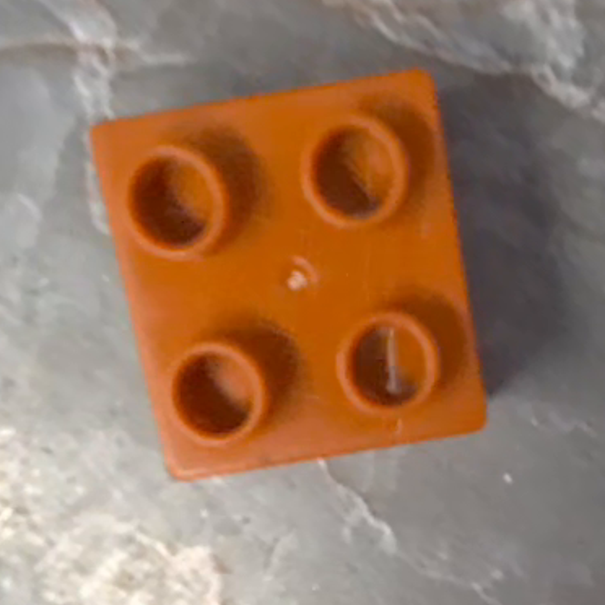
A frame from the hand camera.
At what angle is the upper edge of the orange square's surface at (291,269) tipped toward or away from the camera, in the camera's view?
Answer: Toward the camera by 1 degree
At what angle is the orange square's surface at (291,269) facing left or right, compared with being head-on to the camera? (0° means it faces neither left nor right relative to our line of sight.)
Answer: Left by 9 degrees
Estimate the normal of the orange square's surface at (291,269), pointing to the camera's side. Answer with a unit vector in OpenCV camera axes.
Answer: [-0.16, 0.05, -0.99]
